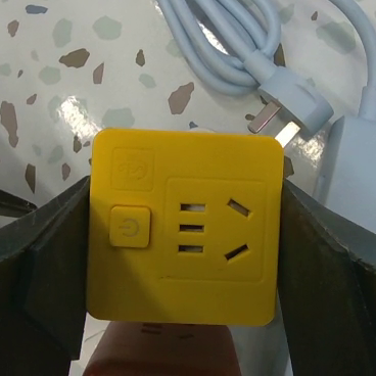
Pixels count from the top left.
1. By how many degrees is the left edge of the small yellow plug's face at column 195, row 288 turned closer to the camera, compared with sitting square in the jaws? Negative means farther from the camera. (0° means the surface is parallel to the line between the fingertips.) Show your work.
Normal (right, down, forward): x=-0.01, y=0.04, z=-1.00
Line between the fingertips: x=1.00, y=0.00, z=0.00
Result: 0
